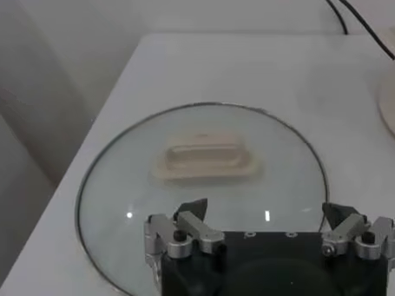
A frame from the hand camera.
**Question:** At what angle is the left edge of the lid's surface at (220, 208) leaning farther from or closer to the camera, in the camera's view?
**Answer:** farther from the camera by 2 degrees

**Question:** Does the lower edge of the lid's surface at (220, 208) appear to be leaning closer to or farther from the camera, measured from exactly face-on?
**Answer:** closer to the camera

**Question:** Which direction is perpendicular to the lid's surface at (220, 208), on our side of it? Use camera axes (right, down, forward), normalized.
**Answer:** (-0.08, -0.69, -0.72)

